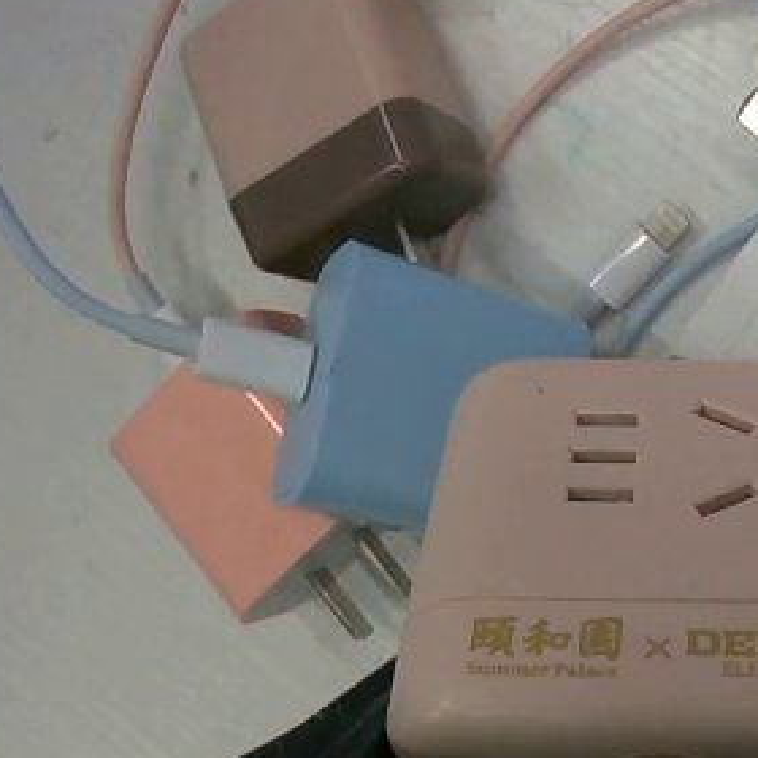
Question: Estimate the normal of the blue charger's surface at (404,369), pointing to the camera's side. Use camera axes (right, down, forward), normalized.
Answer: [0.05, -0.23, -0.97]

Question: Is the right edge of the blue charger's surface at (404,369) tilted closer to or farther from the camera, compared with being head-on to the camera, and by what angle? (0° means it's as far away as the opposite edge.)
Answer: Farther by 4 degrees

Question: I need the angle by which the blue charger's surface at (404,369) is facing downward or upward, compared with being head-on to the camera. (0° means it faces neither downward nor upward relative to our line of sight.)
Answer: Up by 14 degrees

